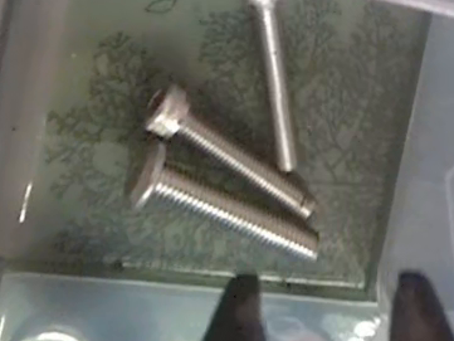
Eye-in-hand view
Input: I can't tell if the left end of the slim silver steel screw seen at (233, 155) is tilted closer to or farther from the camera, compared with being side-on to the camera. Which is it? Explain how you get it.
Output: Ends: left (153, 101); right (314, 211)
Axis, right to left (right, down, forward): [-0.81, -0.49, -0.32]
Result: closer to the camera
